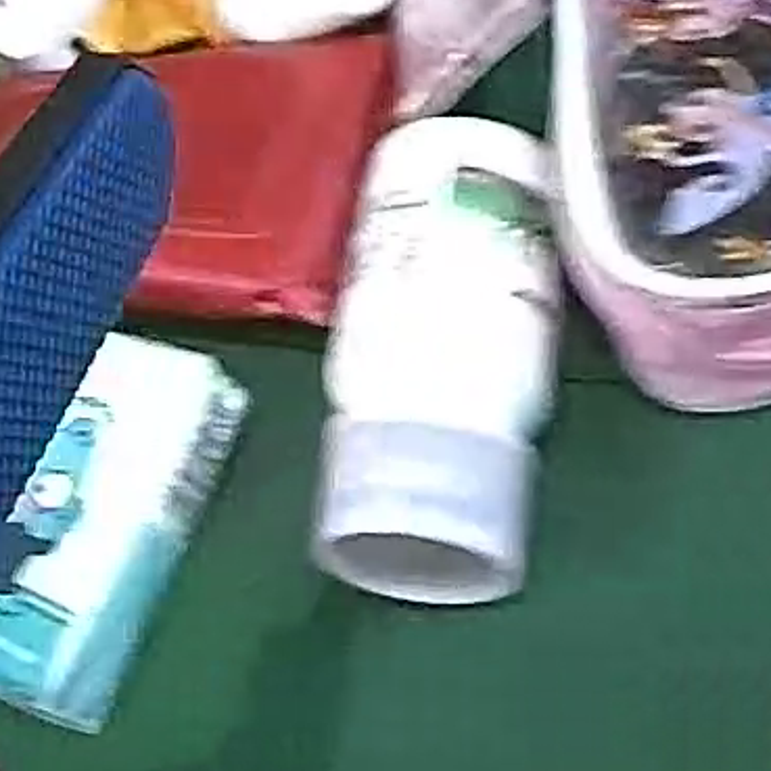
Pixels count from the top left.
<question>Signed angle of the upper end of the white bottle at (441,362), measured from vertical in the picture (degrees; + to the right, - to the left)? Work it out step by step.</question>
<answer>Ends: upper (471,118); lower (416,603)
Result: 6</answer>
